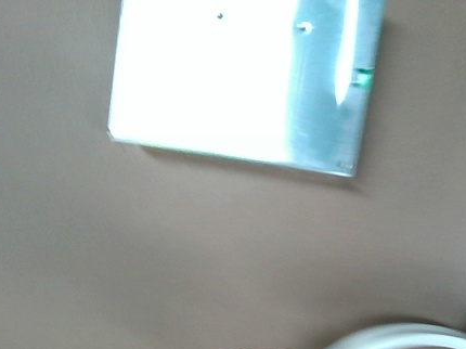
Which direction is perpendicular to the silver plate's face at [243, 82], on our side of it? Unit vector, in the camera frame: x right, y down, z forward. [-0.18, -0.05, -0.98]
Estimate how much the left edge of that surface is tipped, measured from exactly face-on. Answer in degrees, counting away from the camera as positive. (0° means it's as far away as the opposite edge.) 9
